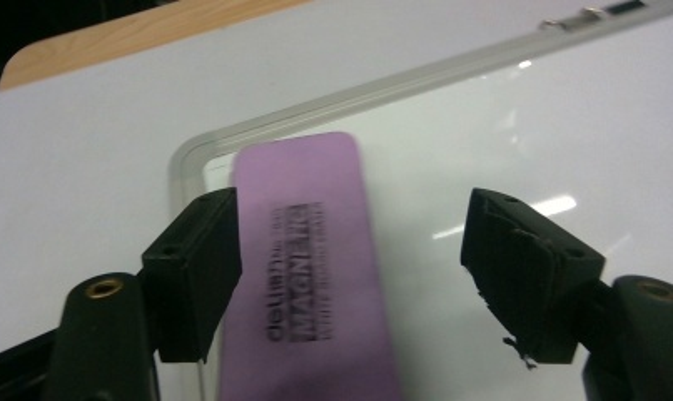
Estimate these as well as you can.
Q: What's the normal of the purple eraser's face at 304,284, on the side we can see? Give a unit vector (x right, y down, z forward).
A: [-0.09, -0.49, -0.87]
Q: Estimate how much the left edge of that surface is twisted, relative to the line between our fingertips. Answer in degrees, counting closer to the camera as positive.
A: -7
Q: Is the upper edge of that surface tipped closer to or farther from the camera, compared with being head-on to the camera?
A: farther
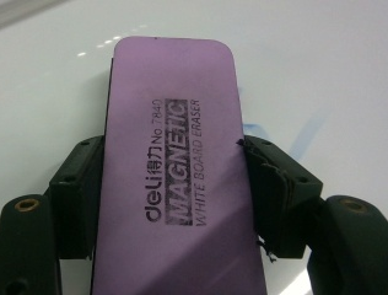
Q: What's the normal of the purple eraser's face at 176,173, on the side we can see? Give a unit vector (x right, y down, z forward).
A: [0.20, -0.39, -0.90]
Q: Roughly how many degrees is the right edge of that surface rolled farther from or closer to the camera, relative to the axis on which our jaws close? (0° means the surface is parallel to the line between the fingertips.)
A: farther by 2 degrees
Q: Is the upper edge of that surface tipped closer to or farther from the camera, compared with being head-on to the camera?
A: farther
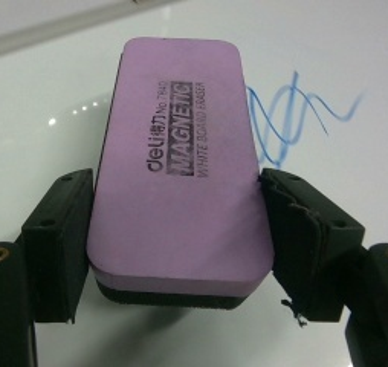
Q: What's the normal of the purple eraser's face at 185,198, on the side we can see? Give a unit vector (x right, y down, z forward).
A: [0.17, -0.53, -0.83]
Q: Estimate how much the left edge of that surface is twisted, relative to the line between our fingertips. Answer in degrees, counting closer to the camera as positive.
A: 3
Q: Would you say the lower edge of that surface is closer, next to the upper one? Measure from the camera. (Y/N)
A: Y
